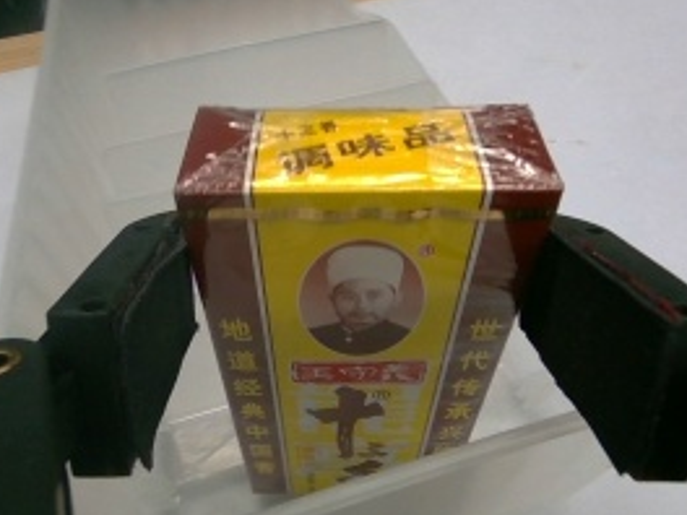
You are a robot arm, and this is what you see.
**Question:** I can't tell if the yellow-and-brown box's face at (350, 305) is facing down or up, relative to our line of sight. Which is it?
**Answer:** down

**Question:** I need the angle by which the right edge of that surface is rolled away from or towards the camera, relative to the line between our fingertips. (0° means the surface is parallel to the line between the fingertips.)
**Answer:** 0°

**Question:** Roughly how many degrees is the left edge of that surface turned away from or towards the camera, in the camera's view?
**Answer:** 4° towards

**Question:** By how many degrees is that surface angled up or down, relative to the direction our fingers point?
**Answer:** 19° down

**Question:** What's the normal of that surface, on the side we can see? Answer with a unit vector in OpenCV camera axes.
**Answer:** (0.05, 0.65, -0.76)

